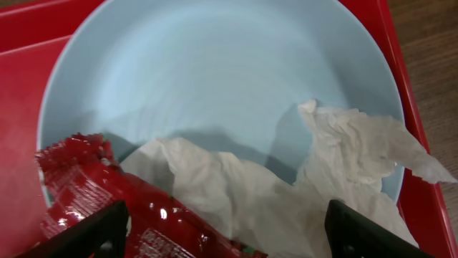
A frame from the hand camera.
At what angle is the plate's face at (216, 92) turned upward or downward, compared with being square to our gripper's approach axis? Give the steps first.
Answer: Normal (right, down, forward): [0.05, 0.02, -1.00]
Fingers: [0.00, -0.44, 0.90]
Result: up by 25°
